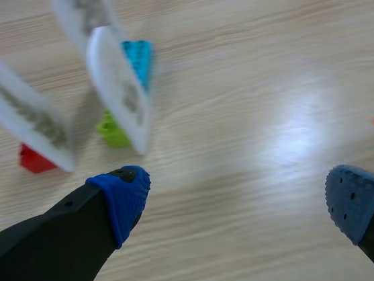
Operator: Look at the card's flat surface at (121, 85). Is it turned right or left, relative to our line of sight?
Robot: Right.
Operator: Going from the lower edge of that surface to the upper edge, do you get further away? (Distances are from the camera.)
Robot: Yes.
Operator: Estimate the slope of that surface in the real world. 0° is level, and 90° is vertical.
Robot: 87 deg.
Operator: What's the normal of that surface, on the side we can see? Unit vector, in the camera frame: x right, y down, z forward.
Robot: (0.97, -0.09, -0.23)
